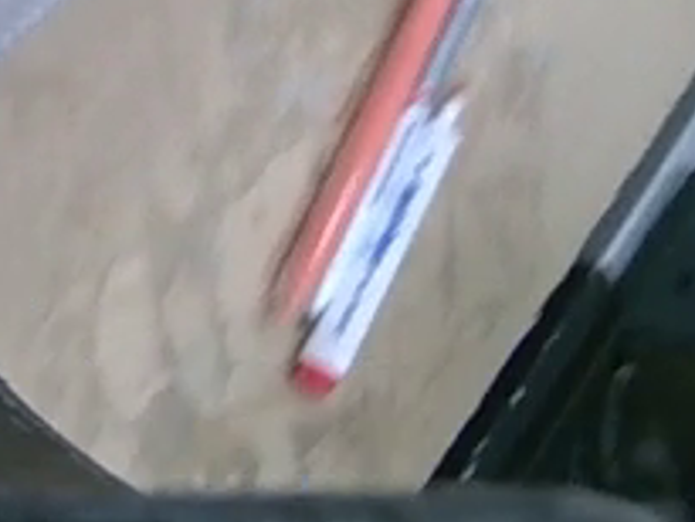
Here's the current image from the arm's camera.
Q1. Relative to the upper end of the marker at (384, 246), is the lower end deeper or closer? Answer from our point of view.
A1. closer

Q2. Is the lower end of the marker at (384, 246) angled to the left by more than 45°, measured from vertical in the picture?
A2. no

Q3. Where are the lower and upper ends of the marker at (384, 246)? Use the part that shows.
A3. (306, 395) and (461, 97)

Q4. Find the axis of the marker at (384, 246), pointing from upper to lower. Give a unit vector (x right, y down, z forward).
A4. x=-0.43, y=0.81, z=-0.40

